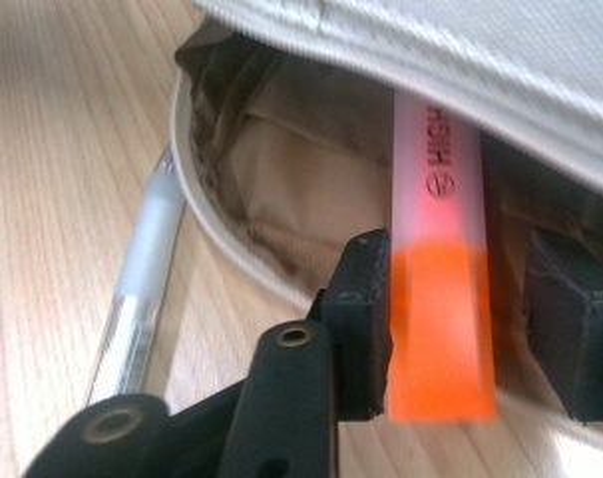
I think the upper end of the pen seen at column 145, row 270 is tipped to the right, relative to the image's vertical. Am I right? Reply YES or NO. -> YES
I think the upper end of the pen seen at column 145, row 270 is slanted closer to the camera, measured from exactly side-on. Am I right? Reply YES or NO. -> NO
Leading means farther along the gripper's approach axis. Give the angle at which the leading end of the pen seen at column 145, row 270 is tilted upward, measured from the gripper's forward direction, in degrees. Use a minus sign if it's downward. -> 55
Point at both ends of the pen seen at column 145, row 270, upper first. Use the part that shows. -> column 175, row 150 and column 113, row 403
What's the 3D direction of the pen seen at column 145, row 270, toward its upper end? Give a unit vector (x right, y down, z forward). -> [0.13, -0.95, 0.28]
